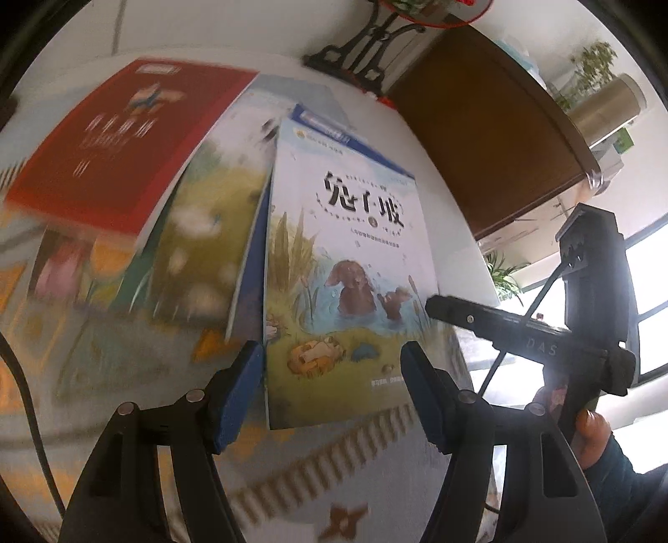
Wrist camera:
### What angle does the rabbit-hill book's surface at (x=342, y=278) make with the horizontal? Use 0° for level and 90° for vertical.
4°.

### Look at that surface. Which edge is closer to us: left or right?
Left.

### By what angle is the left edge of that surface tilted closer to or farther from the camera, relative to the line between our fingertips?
33° closer.

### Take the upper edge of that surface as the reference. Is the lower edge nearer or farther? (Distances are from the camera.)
Nearer.

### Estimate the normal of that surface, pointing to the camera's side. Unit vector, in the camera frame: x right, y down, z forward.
(0.56, -0.34, -0.76)

